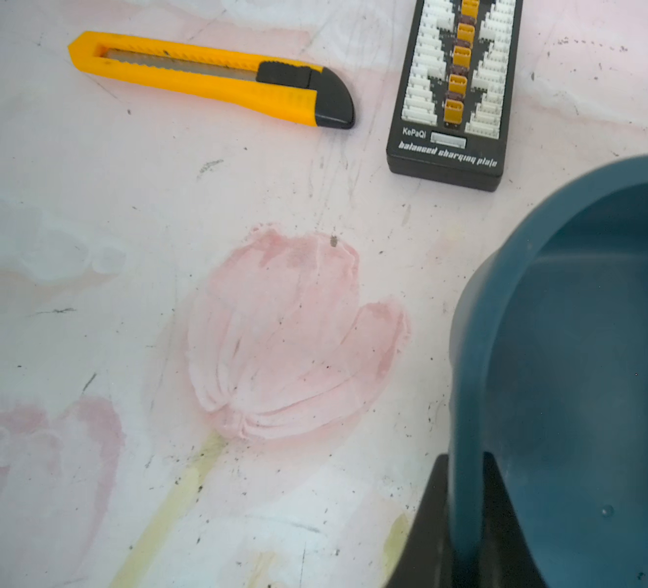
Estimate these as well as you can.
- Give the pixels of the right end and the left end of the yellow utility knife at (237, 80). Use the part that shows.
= (355, 105) and (67, 43)
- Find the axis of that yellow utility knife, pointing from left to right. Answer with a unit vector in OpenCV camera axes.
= x=0.90, y=0.20, z=-0.39
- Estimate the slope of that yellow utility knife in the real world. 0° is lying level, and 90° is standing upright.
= 2 degrees
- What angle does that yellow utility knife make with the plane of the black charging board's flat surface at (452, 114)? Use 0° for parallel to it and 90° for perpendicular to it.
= 3 degrees
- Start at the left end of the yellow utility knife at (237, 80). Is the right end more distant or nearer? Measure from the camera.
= nearer
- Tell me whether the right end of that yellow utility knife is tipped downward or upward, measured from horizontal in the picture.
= down
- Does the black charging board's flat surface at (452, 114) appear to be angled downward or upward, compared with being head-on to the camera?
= up
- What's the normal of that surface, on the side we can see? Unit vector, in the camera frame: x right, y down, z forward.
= x=-0.29, y=-0.22, z=-0.93
